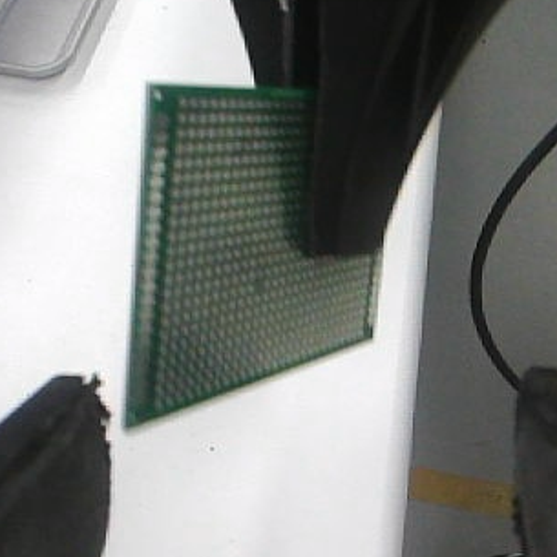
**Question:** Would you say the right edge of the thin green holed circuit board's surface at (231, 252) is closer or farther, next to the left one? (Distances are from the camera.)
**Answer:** farther

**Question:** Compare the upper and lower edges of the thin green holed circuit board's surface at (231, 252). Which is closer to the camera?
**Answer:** the upper edge

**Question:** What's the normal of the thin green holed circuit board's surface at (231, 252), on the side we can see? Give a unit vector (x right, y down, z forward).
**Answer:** (0.76, 0.24, -0.60)

